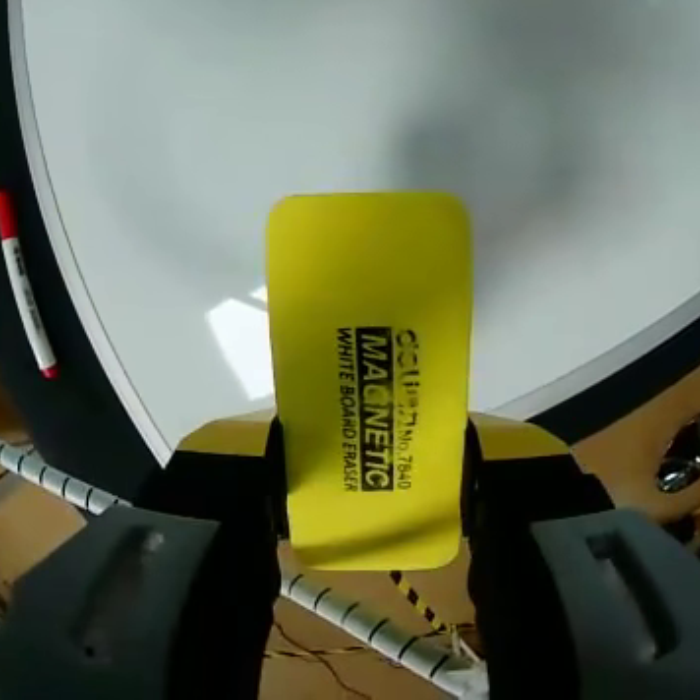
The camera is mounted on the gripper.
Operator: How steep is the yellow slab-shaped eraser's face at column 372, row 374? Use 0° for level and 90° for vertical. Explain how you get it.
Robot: Normal (right, down, forward): x=-0.04, y=0.20, z=-0.98
Up: x=-0.07, y=0.36, z=-0.93
Result: 10 deg
